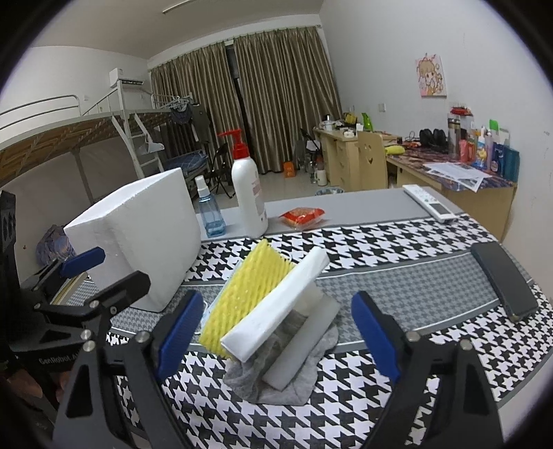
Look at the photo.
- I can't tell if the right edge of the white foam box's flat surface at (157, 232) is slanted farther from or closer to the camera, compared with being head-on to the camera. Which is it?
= farther
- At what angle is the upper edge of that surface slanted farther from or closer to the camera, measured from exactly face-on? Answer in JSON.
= {"direction": "farther", "degrees": 4}
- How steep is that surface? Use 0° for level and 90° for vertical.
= 89 degrees
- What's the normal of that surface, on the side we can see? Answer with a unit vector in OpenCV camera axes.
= [0.98, -0.06, -0.20]
